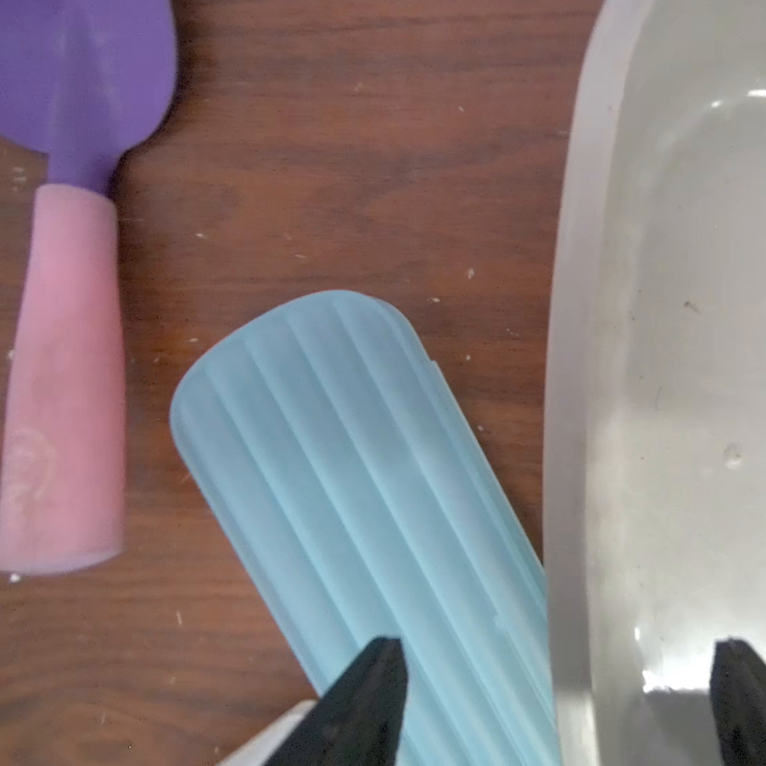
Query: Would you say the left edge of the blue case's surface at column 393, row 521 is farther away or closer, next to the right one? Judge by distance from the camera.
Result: Farther away
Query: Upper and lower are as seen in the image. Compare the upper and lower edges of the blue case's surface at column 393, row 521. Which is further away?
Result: Lower
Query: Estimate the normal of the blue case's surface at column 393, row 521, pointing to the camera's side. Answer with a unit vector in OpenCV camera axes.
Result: (-0.36, 0.09, -0.93)
